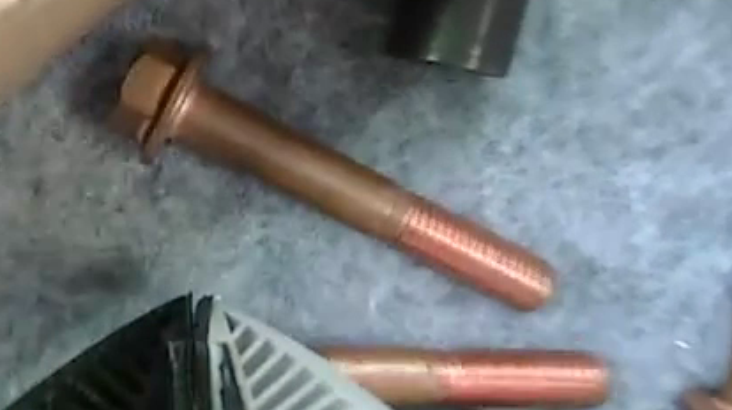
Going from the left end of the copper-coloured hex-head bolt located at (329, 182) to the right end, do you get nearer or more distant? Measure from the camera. more distant
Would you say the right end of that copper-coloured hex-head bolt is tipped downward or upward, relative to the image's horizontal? downward
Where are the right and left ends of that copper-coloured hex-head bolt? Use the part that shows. (550, 294) and (125, 79)
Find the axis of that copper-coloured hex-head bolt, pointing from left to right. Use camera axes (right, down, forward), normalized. (0.84, 0.43, 0.32)
